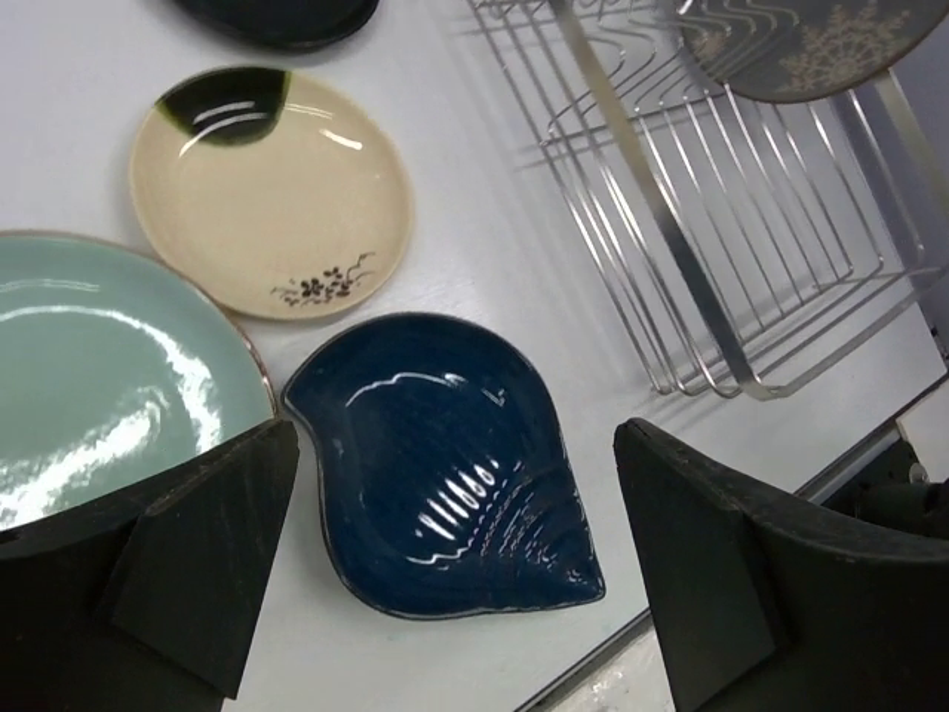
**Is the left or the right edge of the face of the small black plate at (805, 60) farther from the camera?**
The left edge

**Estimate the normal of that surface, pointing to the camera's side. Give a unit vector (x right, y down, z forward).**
[-0.73, 0.08, -0.68]

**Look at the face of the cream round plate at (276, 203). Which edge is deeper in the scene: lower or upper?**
The upper edge

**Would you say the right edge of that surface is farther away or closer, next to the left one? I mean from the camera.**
Farther away

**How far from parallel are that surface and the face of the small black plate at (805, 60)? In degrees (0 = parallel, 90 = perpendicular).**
74°

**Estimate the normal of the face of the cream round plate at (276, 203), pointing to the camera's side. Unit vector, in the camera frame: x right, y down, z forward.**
[0.42, -0.22, -0.88]

